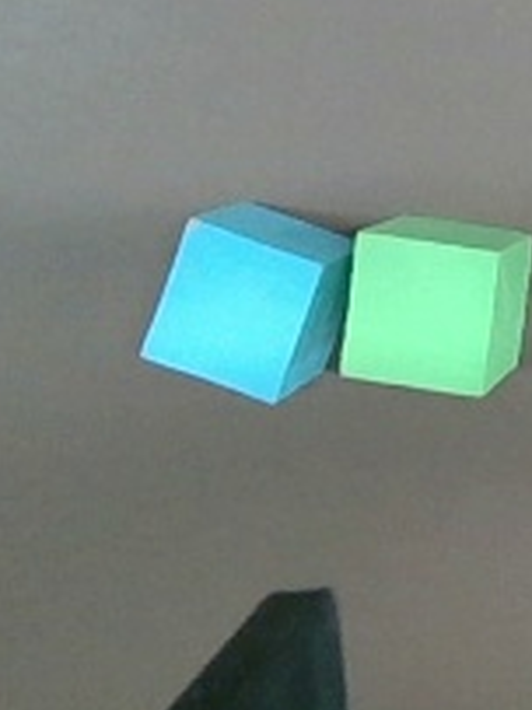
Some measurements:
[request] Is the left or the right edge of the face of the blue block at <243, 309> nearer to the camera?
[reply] the right edge
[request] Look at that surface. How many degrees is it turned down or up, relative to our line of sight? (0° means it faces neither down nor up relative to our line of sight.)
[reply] 9 deg down
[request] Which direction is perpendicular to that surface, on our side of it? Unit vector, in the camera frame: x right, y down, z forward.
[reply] (-0.37, 0.17, -0.91)
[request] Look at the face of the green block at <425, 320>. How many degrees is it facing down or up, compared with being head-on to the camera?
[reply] 9 deg down
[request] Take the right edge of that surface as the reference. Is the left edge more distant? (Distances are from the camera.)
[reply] yes
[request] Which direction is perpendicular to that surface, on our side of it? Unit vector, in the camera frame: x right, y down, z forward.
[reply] (-0.37, 0.17, -0.91)
